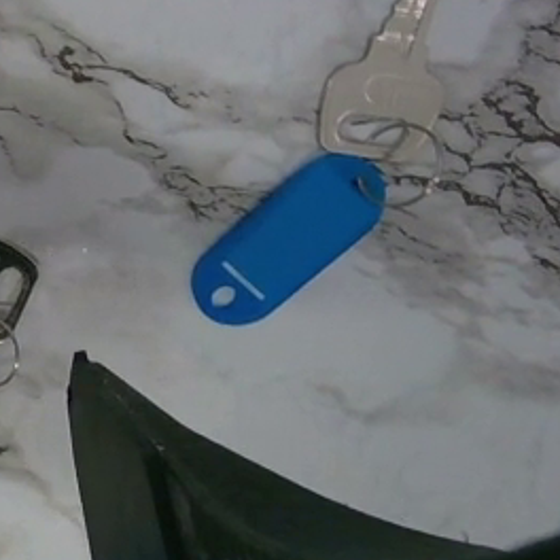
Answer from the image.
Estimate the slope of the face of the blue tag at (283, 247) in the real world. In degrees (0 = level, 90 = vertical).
3°
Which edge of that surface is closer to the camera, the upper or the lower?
upper
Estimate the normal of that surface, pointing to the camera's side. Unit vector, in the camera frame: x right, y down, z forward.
x=0.25, y=0.41, z=-0.88
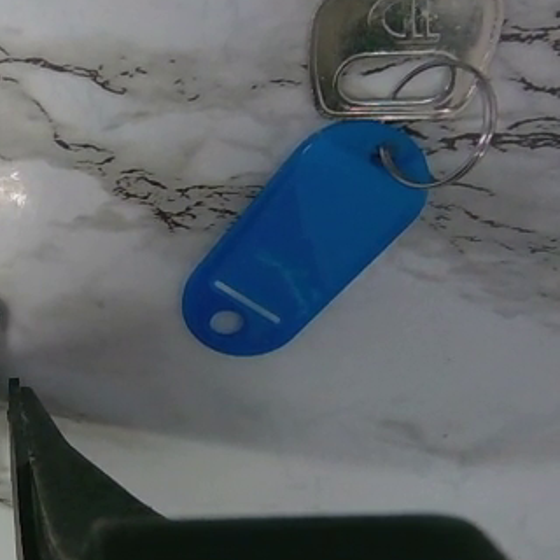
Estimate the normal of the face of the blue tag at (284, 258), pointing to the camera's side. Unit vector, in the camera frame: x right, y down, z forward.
x=0.01, y=0.46, z=-0.89
